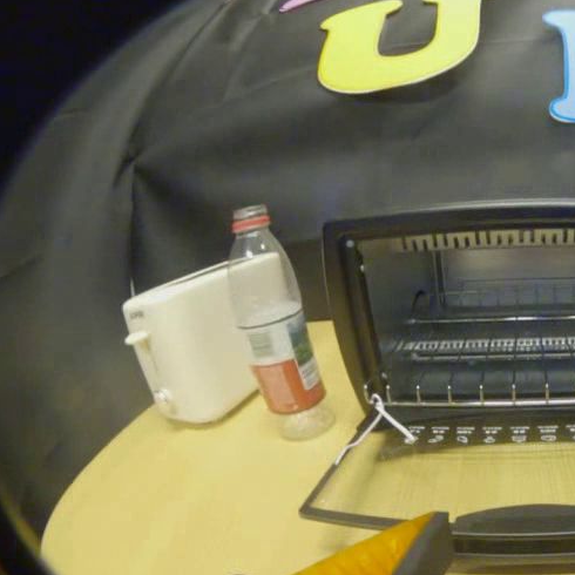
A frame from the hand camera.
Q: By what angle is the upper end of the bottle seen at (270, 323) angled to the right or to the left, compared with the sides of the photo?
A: to the left by 15 degrees
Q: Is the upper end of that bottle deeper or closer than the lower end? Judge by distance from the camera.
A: closer
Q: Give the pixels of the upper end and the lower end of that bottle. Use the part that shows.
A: (249, 206) and (312, 437)
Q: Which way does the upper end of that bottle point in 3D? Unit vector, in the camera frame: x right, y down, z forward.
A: x=-0.22, y=-0.97, z=-0.13
